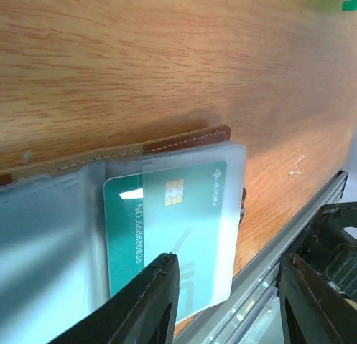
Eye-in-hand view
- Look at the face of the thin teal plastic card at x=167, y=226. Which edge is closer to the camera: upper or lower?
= The upper edge.
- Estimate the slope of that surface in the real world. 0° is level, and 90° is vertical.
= 14 degrees.
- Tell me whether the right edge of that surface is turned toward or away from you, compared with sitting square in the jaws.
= Away from me.
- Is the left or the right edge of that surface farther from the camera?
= The right edge.
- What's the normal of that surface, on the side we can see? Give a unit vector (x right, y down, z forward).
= x=0.55, y=0.31, z=-0.77
